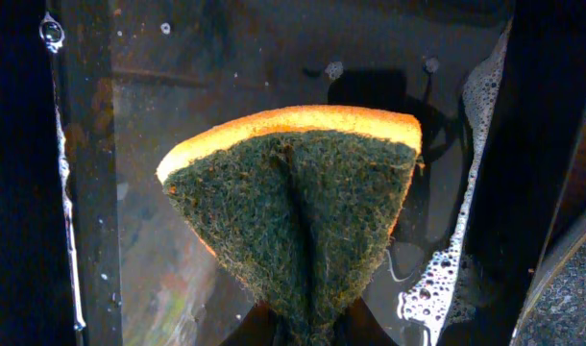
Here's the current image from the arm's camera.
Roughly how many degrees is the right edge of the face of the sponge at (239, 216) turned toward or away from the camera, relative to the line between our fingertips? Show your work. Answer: Normal (right, down, forward): x=-0.11, y=-0.01, z=-0.99
Line between the fingertips: x=1.00, y=0.01, z=-0.05
Result: Toward by 3°.
